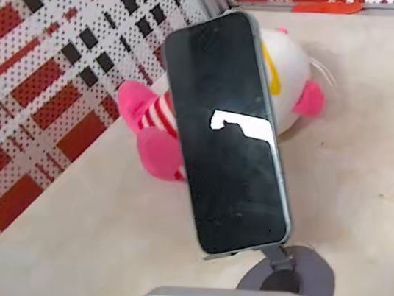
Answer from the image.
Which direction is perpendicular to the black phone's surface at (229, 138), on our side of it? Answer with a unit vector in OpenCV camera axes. [-0.55, -0.04, -0.84]
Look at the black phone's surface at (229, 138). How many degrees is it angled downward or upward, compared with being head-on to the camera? 4° up
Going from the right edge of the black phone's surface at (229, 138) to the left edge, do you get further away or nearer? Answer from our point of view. further away
